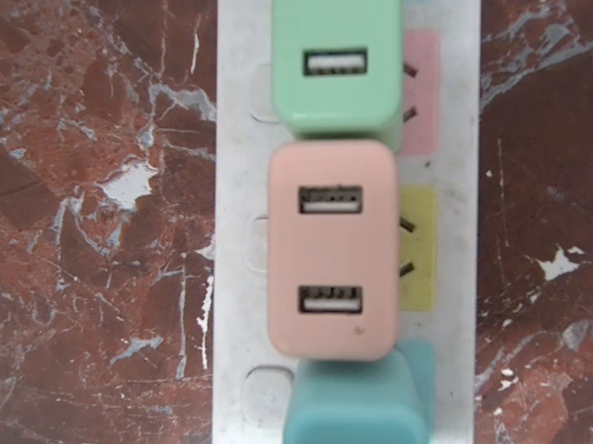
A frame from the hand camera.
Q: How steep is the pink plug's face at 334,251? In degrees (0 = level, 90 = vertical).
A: 1 degree
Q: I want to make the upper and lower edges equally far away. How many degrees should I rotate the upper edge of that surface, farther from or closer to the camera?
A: turn it 3 degrees farther from the camera
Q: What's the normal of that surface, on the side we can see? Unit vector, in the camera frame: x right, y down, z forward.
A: (-0.20, 0.00, -0.98)
